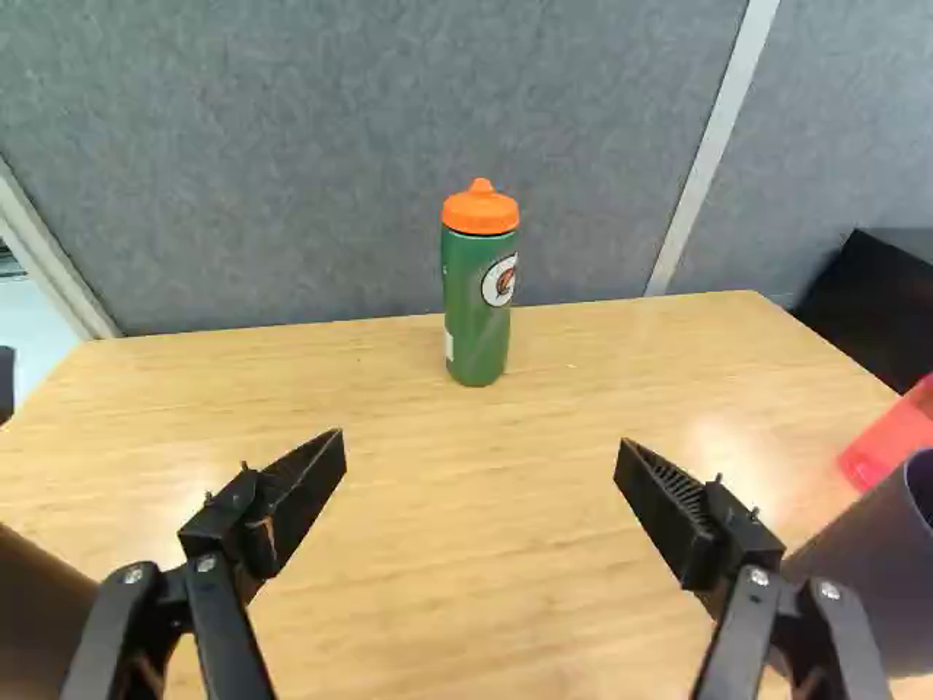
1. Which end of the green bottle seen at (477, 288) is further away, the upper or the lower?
lower
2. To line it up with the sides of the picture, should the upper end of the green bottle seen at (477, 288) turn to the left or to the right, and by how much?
turn it 2° left
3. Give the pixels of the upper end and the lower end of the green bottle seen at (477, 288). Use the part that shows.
(480, 178) and (473, 385)
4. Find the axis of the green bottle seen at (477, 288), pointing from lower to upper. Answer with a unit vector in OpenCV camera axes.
x=0.01, y=-0.79, z=-0.61
